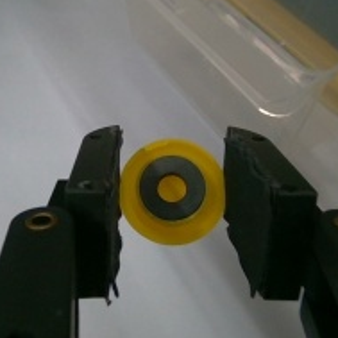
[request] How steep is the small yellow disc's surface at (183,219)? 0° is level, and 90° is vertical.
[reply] 19 degrees
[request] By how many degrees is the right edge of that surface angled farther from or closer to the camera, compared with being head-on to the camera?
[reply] 6 degrees farther
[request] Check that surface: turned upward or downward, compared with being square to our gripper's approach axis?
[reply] up
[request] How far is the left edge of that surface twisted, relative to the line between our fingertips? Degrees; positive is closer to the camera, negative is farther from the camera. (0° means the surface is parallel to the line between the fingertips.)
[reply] -2
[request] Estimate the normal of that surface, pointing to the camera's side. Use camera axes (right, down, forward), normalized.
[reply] (0.06, -0.09, -0.99)
